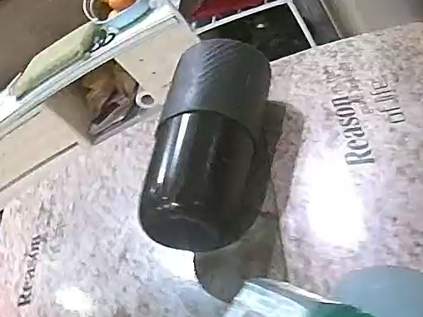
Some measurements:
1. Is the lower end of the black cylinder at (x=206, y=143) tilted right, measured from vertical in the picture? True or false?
false
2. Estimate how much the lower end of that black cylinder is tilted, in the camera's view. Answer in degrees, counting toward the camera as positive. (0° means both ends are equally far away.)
37
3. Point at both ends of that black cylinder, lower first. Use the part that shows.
(x=185, y=250) and (x=229, y=39)
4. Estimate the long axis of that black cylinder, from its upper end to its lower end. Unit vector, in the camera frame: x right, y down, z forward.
[-0.15, 0.82, -0.55]
